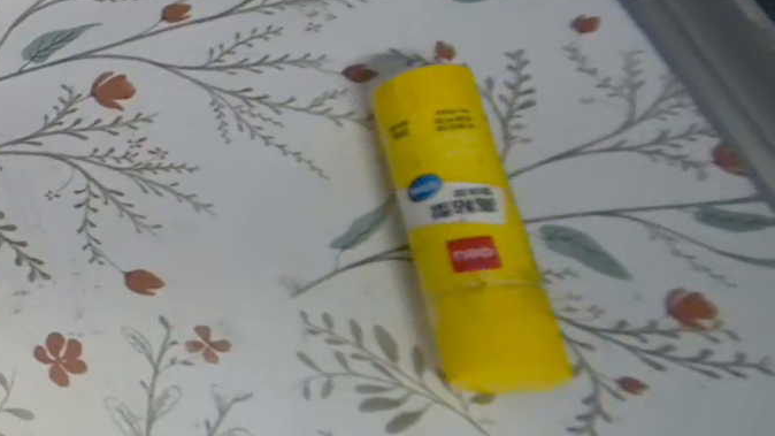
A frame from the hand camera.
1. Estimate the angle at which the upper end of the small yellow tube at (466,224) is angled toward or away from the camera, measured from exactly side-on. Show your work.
Ends: upper (421,67); lower (514,392)
Axis, lower to upper (right, down, forward): (-0.18, -0.93, 0.32)
Result: Away by 18 degrees.
